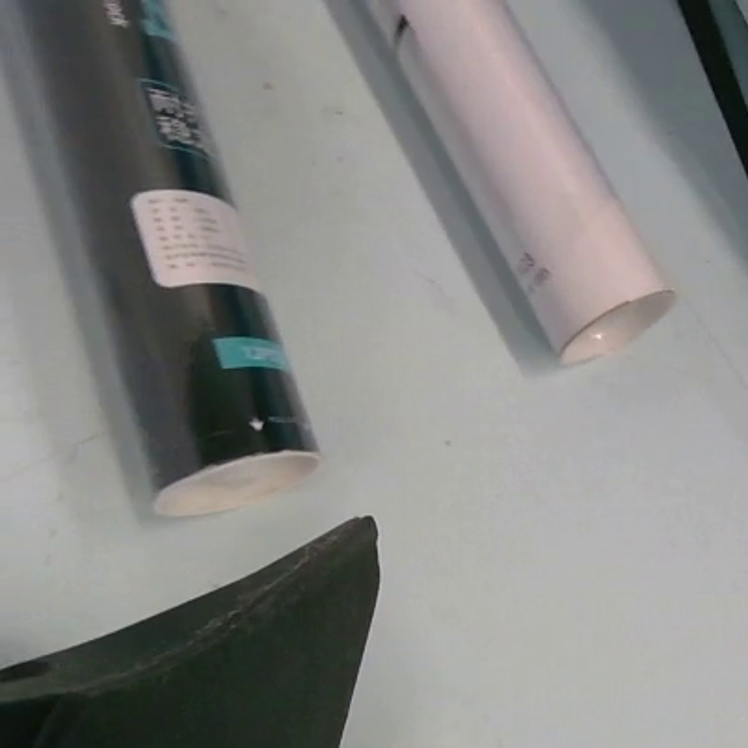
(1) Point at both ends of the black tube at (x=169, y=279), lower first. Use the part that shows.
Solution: (x=240, y=504) and (x=78, y=0)
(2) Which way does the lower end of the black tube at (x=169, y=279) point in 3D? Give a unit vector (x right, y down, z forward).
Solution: [0.30, 0.88, -0.36]
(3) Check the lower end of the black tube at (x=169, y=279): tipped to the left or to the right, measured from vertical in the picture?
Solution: right
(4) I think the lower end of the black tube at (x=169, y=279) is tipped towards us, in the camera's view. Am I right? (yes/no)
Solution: yes
